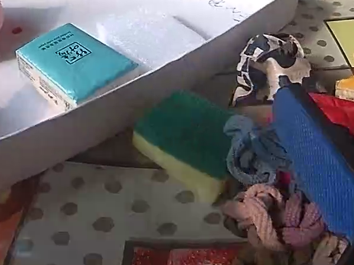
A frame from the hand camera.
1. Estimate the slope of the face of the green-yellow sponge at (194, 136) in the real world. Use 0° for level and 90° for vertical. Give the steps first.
Normal (right, down, forward): x=-0.06, y=-0.62, z=-0.78
Up: x=0.03, y=-0.64, z=-0.76
Result: 5 degrees
